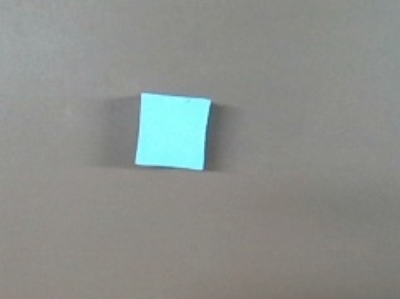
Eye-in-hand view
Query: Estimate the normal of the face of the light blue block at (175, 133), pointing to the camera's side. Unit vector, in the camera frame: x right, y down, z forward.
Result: [0.06, 0.02, -1.00]
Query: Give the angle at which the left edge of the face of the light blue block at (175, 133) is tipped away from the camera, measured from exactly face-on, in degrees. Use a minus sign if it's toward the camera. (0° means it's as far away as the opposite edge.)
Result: -2
